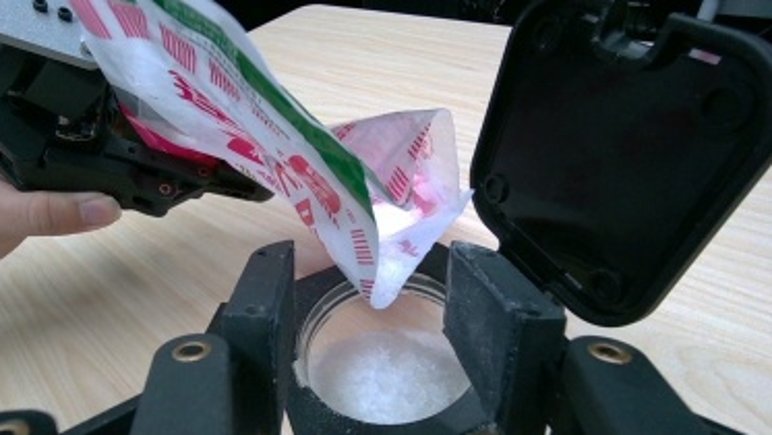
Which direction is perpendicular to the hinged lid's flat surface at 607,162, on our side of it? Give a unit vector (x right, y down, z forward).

[-0.90, 0.15, -0.40]

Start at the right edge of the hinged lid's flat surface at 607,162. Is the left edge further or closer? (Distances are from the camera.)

further

